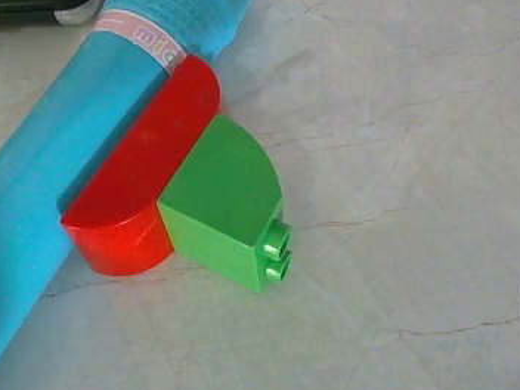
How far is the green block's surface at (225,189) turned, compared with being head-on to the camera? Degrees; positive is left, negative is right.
5
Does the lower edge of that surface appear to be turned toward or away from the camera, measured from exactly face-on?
toward the camera
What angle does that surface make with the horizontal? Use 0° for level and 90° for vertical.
1 degree
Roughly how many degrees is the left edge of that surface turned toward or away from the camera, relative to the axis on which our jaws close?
3 degrees away from the camera
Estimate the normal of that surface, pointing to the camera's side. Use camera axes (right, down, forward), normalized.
[-0.03, -0.46, -0.89]
